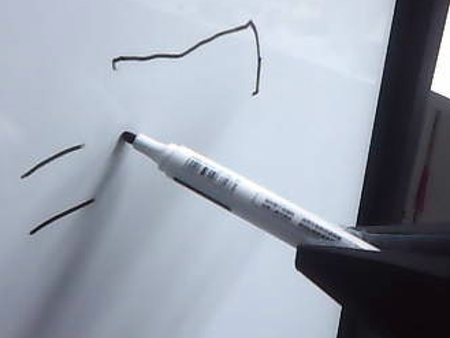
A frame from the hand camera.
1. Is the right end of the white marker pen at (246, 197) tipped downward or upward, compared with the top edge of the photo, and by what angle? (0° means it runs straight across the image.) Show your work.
Ends: right (371, 260); left (121, 135)
Result: Downward by 27°
